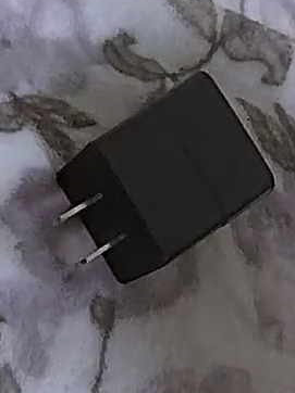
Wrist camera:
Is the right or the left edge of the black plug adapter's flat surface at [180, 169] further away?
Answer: right
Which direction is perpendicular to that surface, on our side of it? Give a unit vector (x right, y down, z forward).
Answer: [0.48, -0.31, -0.82]
